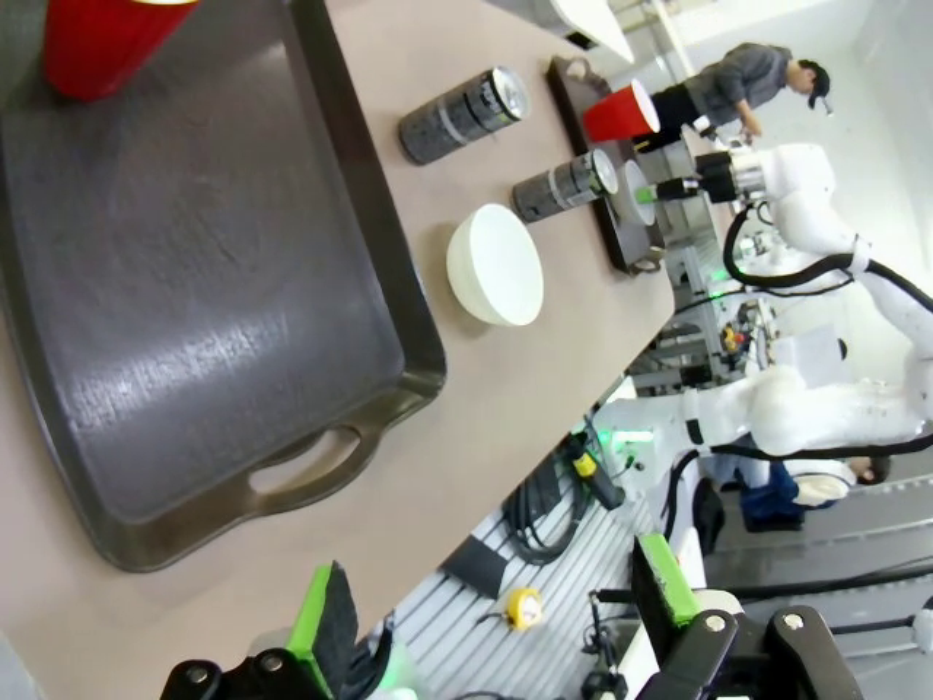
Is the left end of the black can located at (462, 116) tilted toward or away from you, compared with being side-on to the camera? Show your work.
Ends: left (404, 148); right (522, 86)
Axis, right to left (right, down, forward): x=-0.78, y=0.18, z=0.60
Result: away
